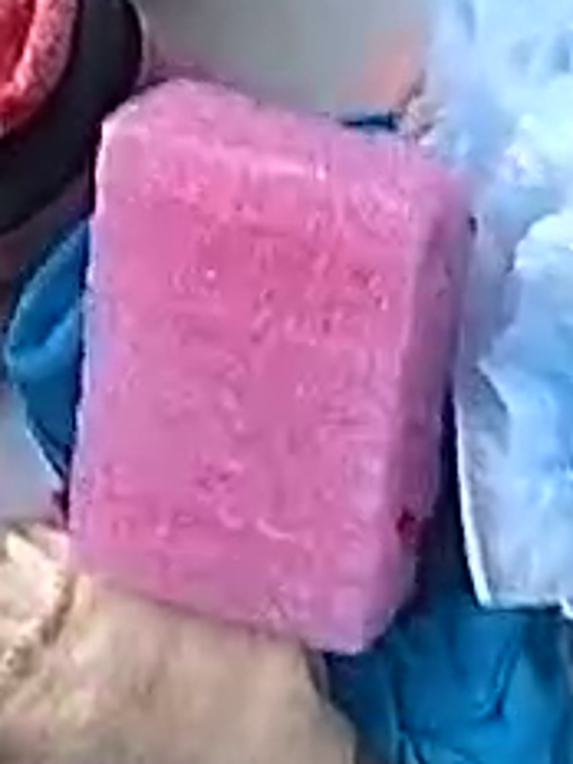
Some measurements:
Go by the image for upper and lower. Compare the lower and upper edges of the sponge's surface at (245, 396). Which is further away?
The lower edge

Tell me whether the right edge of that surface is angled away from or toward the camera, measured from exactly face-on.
Toward the camera

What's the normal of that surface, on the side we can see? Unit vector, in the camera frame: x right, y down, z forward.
(-0.40, 0.34, -0.85)

